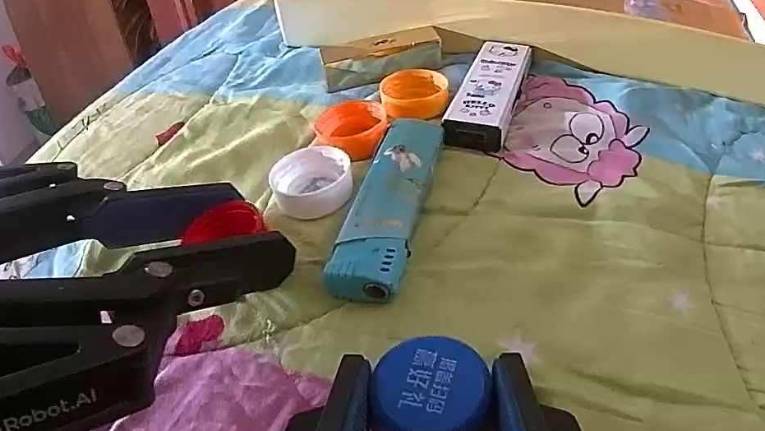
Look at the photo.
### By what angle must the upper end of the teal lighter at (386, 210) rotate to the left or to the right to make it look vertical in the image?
turn it 21° to the left

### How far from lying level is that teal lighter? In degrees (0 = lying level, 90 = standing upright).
0°

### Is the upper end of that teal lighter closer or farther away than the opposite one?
farther away

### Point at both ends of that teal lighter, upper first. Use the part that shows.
(423, 118) and (351, 304)

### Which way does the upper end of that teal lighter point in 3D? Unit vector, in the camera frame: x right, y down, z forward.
[0.27, -0.69, 0.67]

